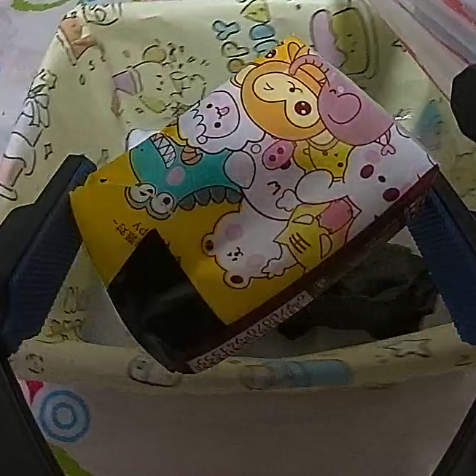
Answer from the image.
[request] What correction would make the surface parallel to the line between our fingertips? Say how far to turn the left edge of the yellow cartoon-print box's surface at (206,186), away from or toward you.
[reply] turn it 3 degrees toward me
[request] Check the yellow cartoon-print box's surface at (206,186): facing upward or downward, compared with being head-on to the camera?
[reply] up
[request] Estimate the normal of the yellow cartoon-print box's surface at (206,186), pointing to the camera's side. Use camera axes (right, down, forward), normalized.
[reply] (-0.06, -0.11, -0.99)
